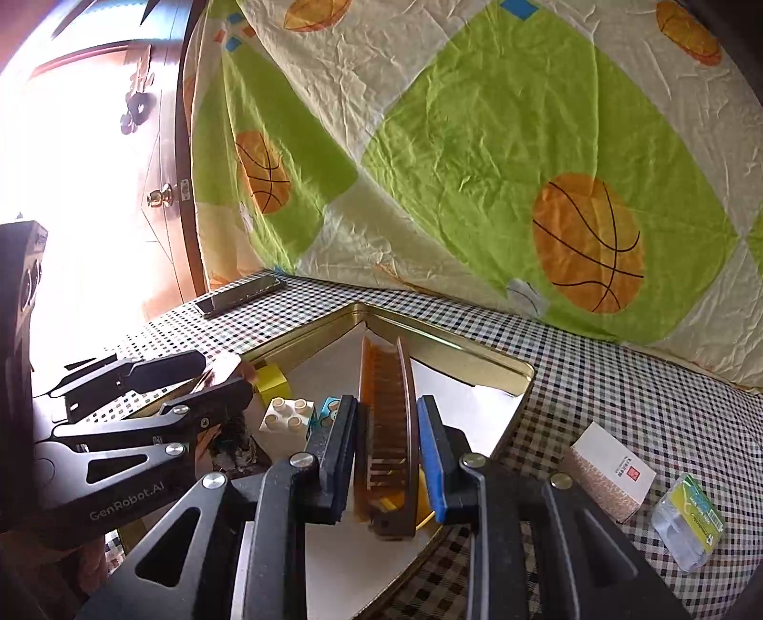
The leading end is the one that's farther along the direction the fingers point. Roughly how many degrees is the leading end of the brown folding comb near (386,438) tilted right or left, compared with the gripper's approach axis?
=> 0°.
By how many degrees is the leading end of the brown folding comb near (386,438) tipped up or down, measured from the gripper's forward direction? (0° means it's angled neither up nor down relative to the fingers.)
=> Up by 30°.
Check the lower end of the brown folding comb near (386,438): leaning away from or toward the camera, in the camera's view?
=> Toward.
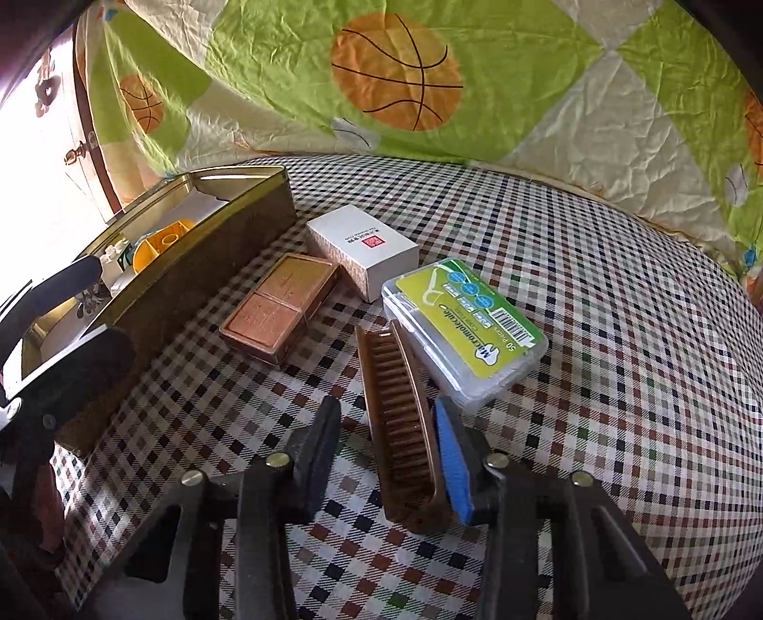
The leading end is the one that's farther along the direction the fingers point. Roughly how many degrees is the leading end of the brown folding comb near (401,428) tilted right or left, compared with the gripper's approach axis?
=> Left by 11°.
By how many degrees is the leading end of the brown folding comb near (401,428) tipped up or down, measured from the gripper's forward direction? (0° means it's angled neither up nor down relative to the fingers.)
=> Up by 35°.
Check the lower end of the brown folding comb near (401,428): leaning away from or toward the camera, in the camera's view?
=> Toward.
